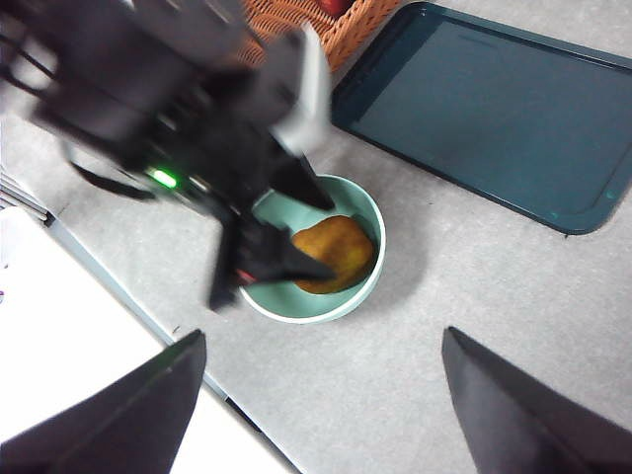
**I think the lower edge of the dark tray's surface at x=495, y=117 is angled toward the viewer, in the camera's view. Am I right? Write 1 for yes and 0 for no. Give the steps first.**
Normal (right, down, forward): [-0.31, -0.40, -0.86]
Result: 1

